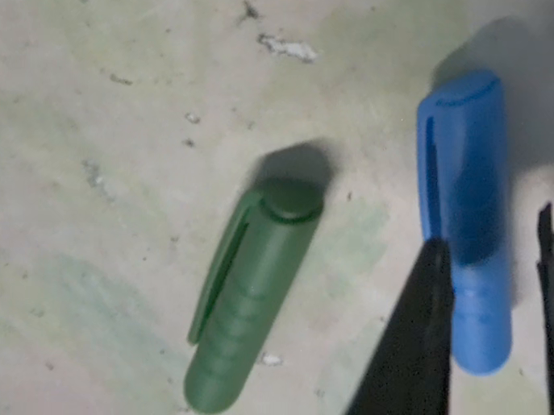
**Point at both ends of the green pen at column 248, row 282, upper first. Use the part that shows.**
column 291, row 176 and column 197, row 411

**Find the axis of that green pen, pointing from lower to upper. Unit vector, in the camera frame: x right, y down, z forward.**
[0.25, -0.66, -0.71]

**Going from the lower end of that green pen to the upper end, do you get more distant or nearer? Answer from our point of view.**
Nearer.

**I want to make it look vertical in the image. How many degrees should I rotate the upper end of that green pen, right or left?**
Turn it 22° left.

